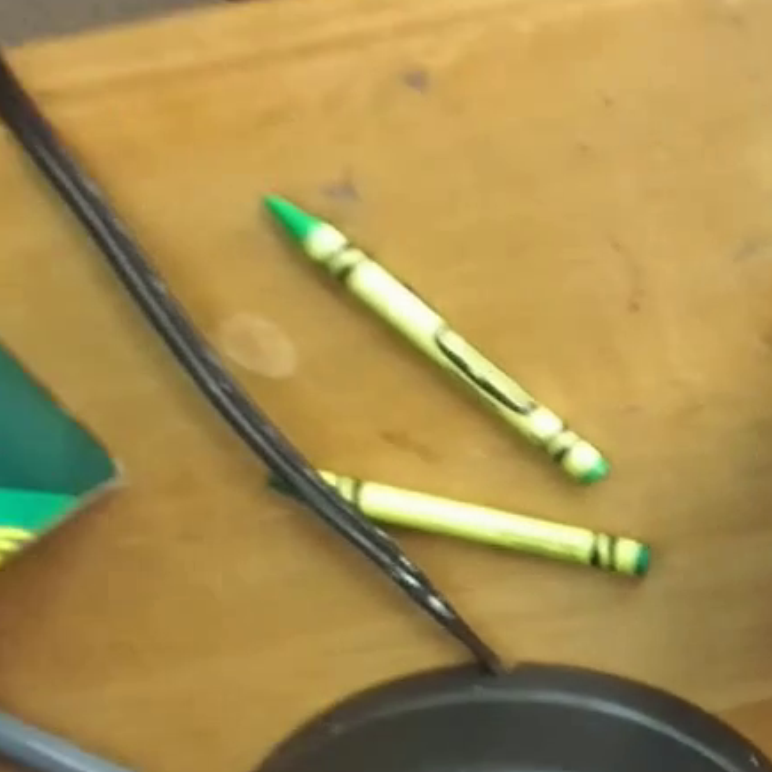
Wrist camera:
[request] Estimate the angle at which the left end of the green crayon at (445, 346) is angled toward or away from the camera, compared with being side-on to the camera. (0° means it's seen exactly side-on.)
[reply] Away from the camera by 3°.
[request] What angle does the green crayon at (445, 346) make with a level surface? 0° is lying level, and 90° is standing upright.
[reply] 0°.
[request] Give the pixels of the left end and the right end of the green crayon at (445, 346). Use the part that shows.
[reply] (267, 195) and (601, 479)
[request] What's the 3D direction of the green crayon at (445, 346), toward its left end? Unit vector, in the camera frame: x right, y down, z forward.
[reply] (-0.74, -0.68, 0.05)
